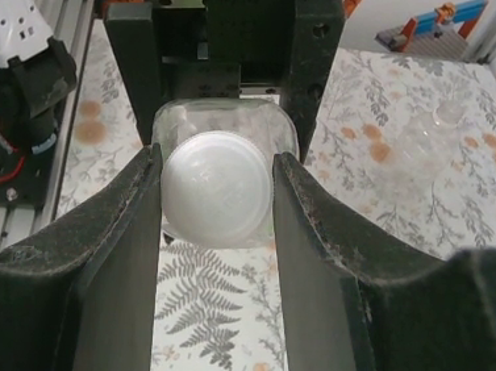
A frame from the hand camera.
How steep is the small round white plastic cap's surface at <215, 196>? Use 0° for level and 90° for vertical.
53°
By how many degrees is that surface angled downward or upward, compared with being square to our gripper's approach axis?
43° upward
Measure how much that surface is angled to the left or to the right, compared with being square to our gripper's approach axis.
2° to the right
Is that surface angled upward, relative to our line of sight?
No
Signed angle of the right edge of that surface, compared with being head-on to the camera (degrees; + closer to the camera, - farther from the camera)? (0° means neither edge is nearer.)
0
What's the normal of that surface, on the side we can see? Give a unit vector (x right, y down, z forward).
x=0.06, y=0.29, z=-0.95
